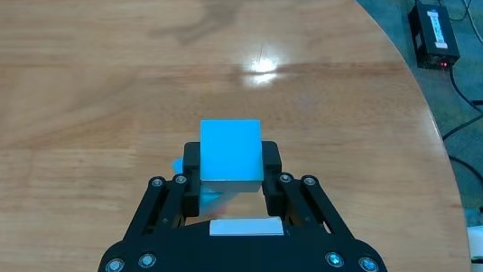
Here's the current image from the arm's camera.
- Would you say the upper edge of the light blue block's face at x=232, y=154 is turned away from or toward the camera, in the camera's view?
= away from the camera
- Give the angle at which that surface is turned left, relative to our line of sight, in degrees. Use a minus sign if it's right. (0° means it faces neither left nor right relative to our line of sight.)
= -2
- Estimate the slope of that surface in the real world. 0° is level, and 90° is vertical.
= 4 deg
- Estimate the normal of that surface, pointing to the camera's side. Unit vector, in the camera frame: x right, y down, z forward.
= [0.06, -0.42, -0.90]
